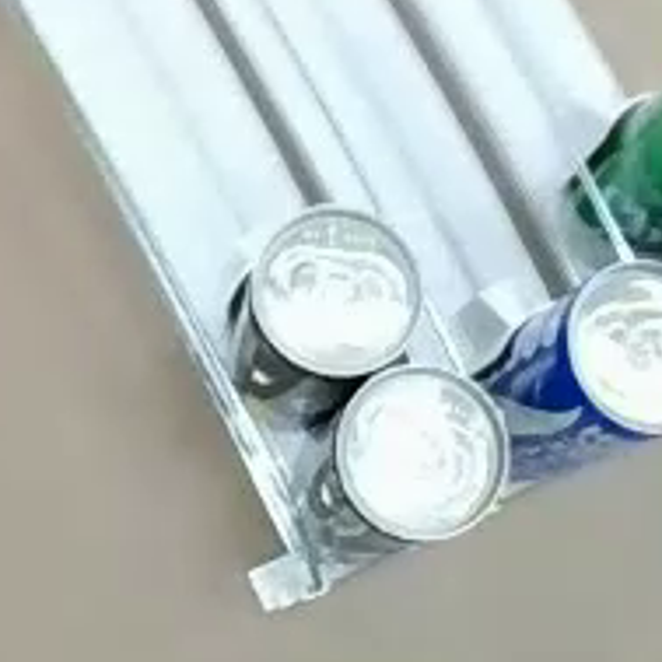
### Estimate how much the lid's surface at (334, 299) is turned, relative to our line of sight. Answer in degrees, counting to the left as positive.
-9

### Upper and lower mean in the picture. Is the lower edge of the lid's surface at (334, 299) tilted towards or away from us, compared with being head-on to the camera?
Towards us

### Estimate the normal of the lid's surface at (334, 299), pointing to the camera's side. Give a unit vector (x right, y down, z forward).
[0.15, -0.29, -0.95]

